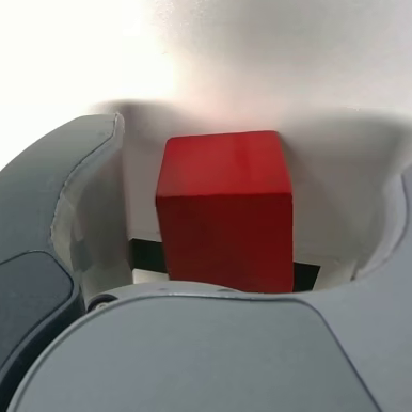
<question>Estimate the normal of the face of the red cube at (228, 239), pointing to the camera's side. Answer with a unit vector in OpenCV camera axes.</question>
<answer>(0.01, 0.54, -0.84)</answer>
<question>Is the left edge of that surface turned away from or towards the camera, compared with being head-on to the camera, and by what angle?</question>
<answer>Towards by 4 degrees</answer>
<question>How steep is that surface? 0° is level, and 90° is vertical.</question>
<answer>3 degrees</answer>
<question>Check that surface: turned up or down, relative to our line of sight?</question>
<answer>Down</answer>
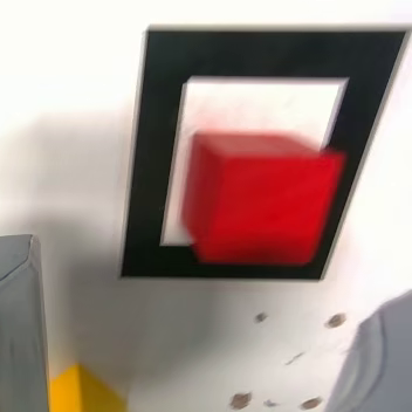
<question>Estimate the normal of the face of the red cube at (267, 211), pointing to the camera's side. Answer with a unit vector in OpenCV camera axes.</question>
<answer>(0.27, 0.34, -0.90)</answer>
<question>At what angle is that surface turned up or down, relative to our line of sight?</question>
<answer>Down by 23 degrees</answer>
